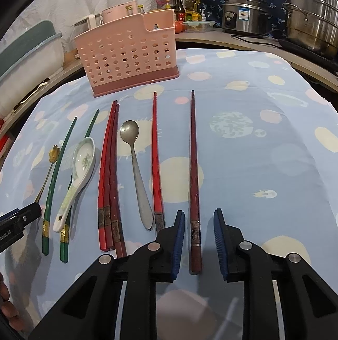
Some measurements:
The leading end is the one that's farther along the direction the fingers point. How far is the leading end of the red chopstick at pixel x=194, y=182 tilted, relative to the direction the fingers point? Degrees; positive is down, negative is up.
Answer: -42
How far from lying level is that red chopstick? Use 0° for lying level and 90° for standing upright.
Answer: 2°
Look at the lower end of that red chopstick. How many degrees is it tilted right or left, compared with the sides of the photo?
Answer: Right by 1°
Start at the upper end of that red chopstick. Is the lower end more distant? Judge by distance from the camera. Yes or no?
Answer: No
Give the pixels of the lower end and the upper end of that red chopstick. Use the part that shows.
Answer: x=196, y=273 and x=192, y=90
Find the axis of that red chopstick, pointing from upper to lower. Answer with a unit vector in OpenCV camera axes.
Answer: (-0.07, 0.81, -0.58)
